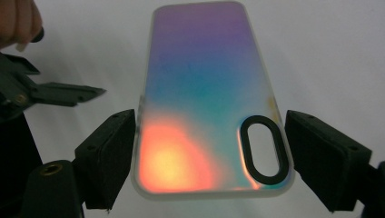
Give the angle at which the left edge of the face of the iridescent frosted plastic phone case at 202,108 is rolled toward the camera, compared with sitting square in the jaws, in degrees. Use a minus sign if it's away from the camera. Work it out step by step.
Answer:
Normal (right, down, forward): [-0.01, -0.52, -0.86]
Line between the fingertips: [1.00, 0.01, 0.01]
Result: -1
